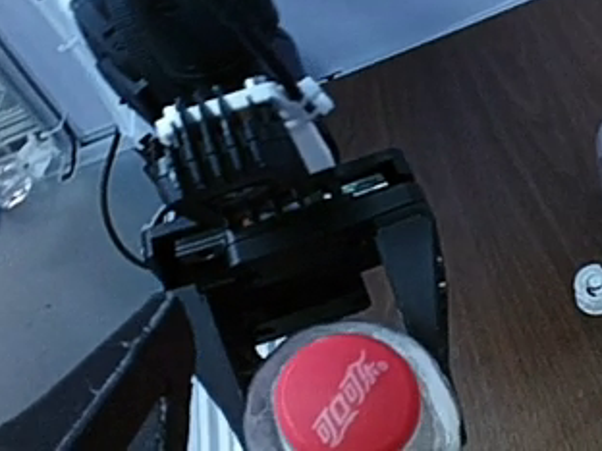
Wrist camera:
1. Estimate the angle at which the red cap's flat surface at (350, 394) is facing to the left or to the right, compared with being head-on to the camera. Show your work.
Normal (right, down, forward): (-0.15, -0.46, -0.88)
Result: 6 degrees to the left
